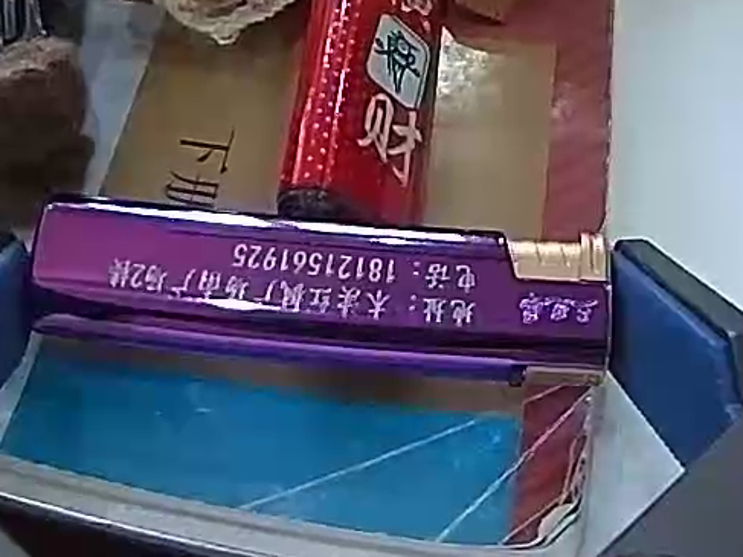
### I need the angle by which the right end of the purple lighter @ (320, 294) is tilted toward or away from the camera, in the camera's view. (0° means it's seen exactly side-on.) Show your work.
Ends: right (611, 315); left (31, 259)
Axis, left to right (right, down, forward): (1.00, 0.09, -0.01)
Result: toward by 3 deg

